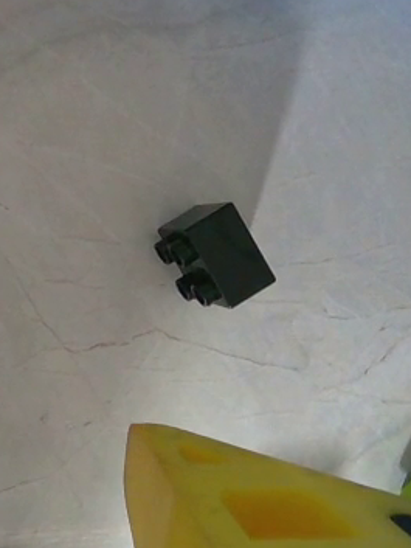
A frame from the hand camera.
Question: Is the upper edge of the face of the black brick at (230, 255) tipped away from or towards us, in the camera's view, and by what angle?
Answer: towards by 2°

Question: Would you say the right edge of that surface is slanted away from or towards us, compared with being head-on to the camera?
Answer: away

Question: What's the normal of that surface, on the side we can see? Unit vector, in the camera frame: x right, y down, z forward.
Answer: (0.33, 0.06, -0.94)

